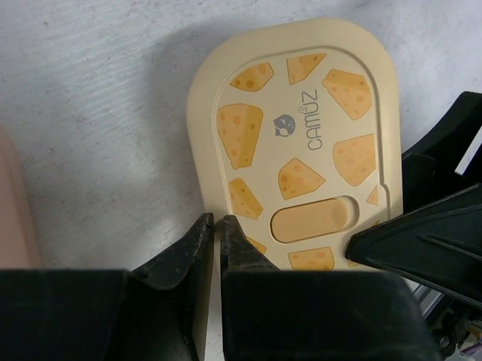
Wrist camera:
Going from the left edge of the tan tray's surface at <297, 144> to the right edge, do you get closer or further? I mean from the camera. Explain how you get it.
Normal (right, down, forward): x=0.11, y=0.23, z=-0.97
Result: Further.

